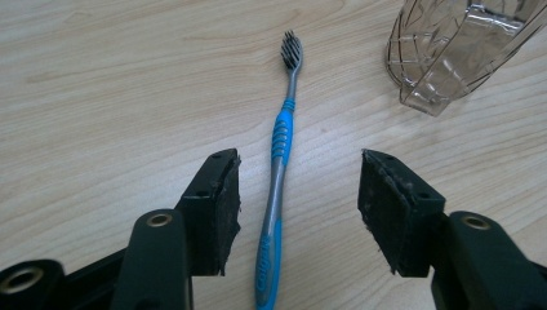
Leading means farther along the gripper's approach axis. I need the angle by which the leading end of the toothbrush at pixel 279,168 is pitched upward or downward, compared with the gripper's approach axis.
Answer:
up by 46 degrees
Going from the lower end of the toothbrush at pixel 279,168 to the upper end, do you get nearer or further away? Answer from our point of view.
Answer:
further away
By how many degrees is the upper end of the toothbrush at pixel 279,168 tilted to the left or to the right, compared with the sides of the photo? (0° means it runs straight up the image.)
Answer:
right by 8 degrees
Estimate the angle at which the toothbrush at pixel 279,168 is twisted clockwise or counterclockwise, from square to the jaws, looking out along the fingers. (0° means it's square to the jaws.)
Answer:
CW by 10 degrees
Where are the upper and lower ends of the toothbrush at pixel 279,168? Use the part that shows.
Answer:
297,32 and 260,309
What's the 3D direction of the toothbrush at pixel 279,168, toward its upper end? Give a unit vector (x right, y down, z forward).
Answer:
x=0.13, y=-0.89, z=0.45
